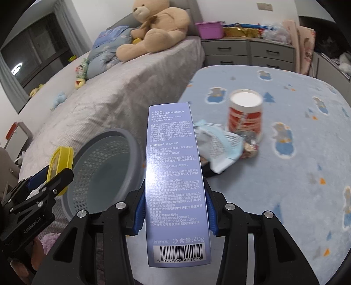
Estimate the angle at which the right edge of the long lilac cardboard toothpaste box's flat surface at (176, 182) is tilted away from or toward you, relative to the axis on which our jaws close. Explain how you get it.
Normal (right, down, forward): x=-0.07, y=-0.55, z=-0.83
Line between the fingertips: x=1.00, y=0.00, z=0.00
Result: 4 deg toward me
